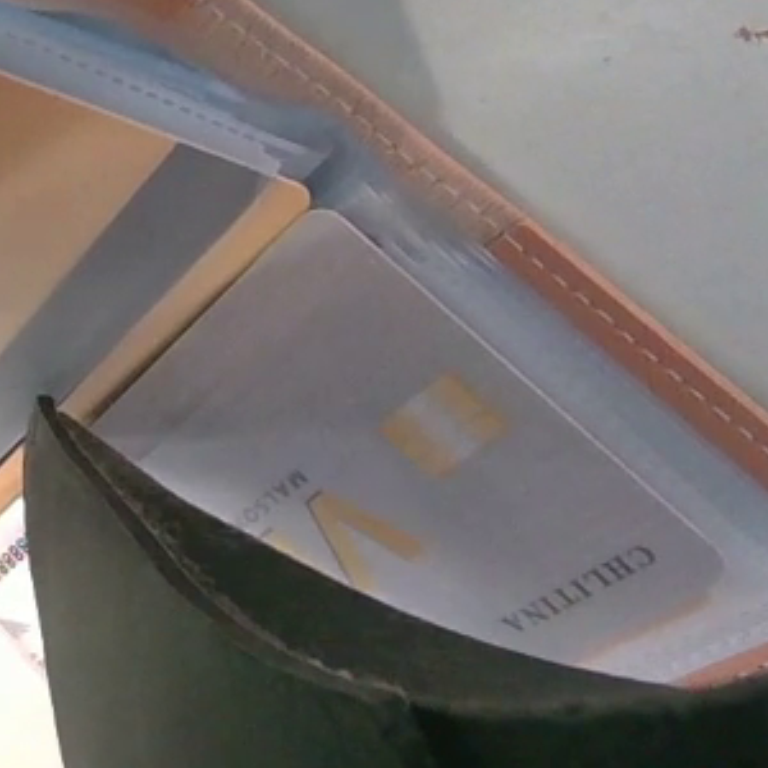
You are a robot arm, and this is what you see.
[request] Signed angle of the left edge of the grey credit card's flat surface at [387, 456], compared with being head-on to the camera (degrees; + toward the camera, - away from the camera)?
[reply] -8
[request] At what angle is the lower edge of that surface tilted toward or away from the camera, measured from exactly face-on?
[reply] away by 26°
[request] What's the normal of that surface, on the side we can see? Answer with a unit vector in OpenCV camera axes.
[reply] [-0.12, 0.39, -0.91]
